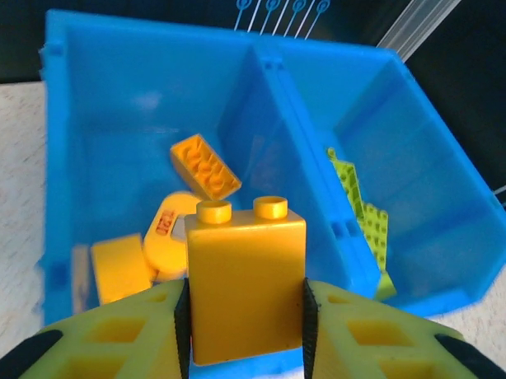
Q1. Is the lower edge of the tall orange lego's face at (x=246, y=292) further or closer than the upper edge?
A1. Further.

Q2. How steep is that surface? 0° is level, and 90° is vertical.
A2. 40 deg.

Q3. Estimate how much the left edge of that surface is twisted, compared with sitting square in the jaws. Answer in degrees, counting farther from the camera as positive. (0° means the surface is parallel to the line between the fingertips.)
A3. -11

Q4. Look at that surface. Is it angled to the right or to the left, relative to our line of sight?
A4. To the right.

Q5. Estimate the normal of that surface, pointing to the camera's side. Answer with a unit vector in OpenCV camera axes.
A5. x=0.20, y=0.19, z=-0.96

